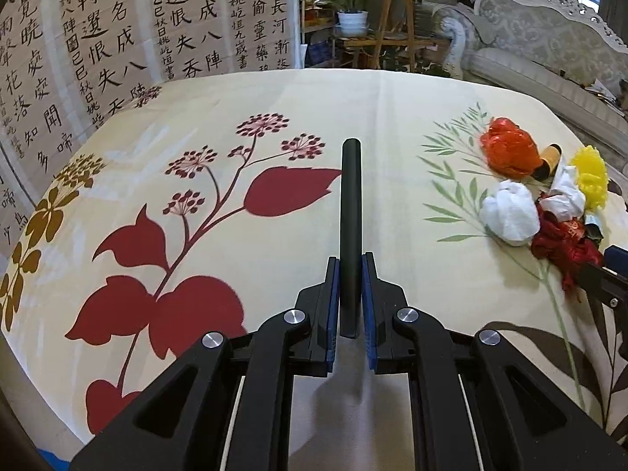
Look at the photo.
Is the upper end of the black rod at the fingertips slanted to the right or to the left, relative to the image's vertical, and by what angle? 0°
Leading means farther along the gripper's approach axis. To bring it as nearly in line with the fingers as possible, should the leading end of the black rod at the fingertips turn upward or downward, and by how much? Turn it downward by 55°
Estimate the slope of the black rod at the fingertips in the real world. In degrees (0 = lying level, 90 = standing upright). 24°
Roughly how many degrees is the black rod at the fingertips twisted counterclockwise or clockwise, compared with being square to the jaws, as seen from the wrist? 0°
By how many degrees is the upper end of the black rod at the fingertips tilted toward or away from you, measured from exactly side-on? Away from me by 13°
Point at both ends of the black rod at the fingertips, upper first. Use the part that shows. (x=351, y=138) and (x=350, y=338)
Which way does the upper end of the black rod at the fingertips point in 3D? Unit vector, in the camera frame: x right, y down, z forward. (0.04, -0.98, 0.20)
